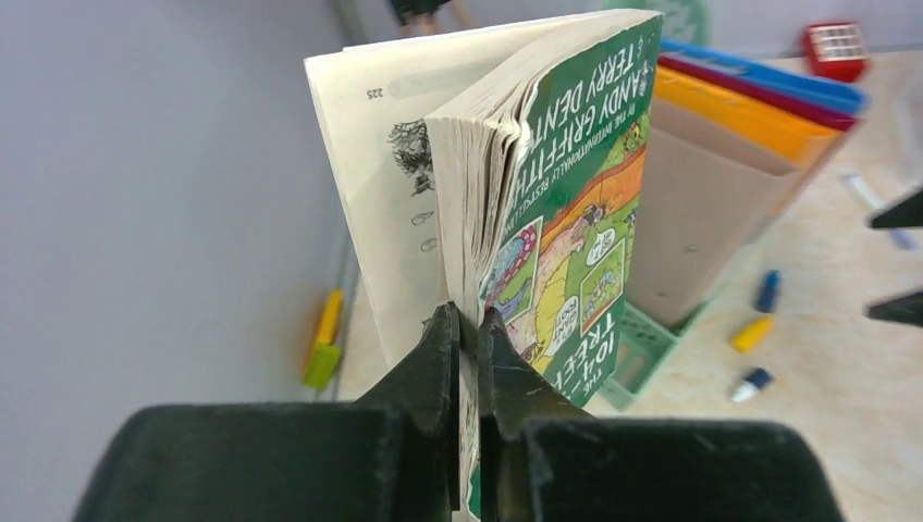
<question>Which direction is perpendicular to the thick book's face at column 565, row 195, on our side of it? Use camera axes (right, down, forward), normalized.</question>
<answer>x=0.74, y=0.32, z=-0.59</answer>
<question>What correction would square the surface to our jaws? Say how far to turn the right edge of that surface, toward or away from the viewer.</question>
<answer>Turn it 48 deg toward the viewer.</answer>
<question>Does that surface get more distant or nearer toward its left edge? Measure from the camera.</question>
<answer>Nearer.</answer>
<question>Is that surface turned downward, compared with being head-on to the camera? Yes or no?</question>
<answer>Yes.</answer>
